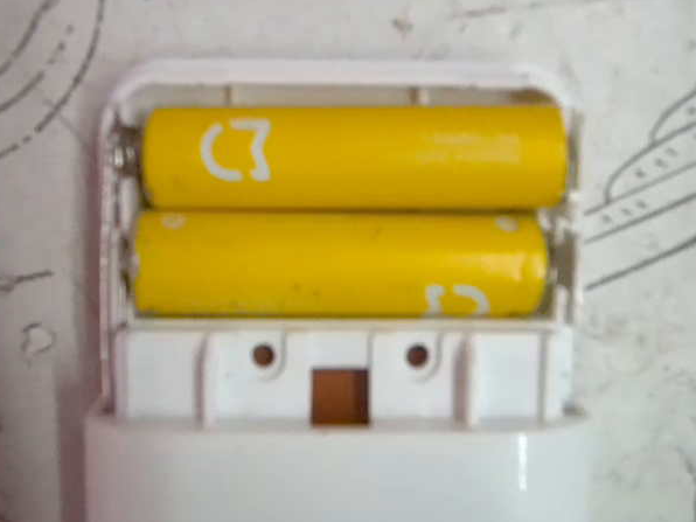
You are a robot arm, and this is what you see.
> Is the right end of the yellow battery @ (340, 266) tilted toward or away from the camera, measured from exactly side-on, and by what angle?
2° away
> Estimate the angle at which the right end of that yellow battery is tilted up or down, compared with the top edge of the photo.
1° down
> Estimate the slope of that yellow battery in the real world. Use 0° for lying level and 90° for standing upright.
1°
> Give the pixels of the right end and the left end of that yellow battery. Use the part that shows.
(548, 269) and (132, 262)
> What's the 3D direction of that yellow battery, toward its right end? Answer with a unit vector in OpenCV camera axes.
[1.00, 0.02, 0.05]
